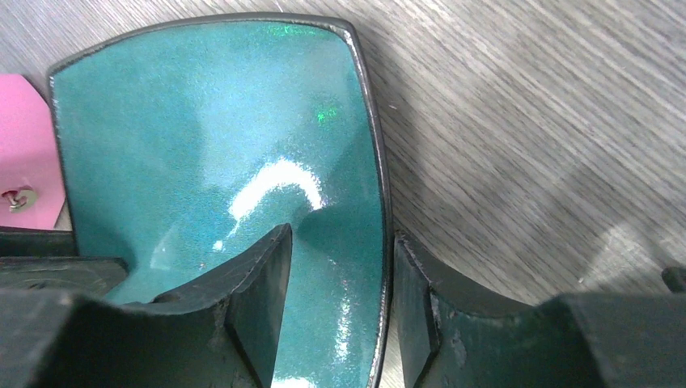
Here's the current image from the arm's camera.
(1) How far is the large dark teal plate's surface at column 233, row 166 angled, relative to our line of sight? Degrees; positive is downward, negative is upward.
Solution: 12
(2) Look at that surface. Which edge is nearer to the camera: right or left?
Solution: The right edge.
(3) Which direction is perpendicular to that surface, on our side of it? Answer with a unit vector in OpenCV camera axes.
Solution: x=-0.35, y=0.22, z=-0.91
